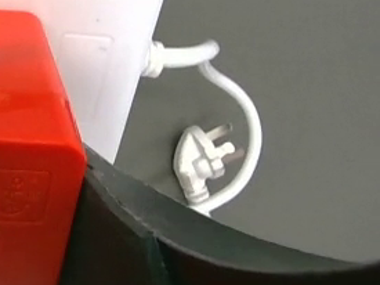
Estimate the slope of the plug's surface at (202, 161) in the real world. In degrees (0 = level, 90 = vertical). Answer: 4 deg
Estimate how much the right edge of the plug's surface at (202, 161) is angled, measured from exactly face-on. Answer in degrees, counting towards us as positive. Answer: -47
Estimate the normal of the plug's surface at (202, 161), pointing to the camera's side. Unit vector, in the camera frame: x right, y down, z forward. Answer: (0.72, -0.01, -0.70)
